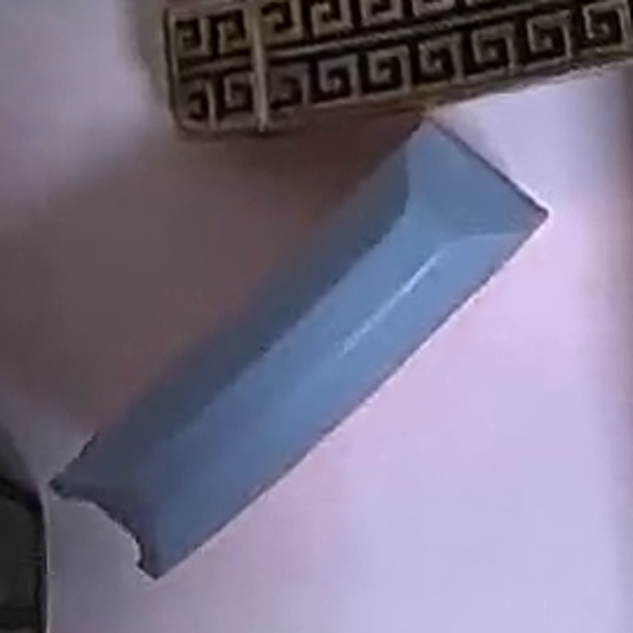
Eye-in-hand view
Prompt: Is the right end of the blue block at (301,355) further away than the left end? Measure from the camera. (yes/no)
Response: no

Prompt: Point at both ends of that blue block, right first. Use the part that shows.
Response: (492,161) and (99,534)

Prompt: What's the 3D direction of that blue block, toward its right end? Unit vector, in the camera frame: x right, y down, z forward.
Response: [0.67, -0.72, -0.17]

